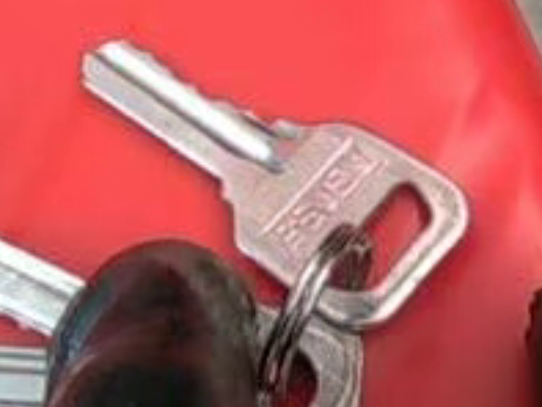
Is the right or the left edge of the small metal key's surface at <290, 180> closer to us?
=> The right edge
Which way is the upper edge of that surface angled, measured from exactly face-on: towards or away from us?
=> Away from us
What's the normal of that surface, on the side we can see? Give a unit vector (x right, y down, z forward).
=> x=-0.18, y=-0.57, z=-0.80
